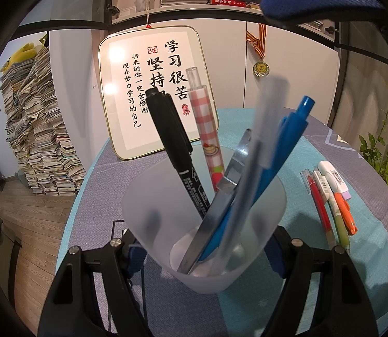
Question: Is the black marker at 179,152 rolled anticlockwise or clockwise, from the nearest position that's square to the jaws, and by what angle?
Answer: Anticlockwise by 18 deg

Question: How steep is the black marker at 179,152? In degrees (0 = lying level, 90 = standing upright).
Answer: 68 deg

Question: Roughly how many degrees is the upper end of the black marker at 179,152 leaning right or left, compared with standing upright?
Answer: Left by 14 deg

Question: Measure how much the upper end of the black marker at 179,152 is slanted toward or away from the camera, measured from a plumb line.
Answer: Away by 17 deg

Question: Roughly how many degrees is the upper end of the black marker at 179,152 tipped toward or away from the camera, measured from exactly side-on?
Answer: Toward by 20 deg

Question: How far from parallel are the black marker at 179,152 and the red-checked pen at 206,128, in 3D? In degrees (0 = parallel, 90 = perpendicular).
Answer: 5 deg

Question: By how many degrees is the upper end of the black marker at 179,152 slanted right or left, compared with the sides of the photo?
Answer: Left by 22 deg

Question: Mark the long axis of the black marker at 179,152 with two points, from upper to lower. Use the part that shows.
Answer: 154,86 and 206,216

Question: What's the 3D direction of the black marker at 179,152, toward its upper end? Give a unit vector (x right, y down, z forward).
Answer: [-0.34, -0.85, -0.40]

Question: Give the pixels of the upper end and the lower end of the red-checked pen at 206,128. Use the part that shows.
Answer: 191,67 and 221,190

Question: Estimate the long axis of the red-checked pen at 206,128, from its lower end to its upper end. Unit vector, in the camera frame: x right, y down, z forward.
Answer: [-0.27, -0.85, -0.45]

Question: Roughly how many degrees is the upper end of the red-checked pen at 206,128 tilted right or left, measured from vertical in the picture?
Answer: Left by 14 deg

